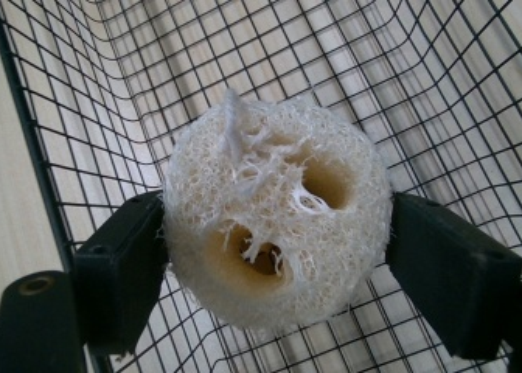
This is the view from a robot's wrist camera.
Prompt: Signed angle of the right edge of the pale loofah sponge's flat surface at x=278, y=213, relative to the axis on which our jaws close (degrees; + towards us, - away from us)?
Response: 3

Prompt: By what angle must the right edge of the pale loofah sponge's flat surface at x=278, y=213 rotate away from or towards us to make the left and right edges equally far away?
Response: Turn it 3° towards us

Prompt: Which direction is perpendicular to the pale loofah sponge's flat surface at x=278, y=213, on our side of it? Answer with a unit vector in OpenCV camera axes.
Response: (-0.01, 0.06, -1.00)

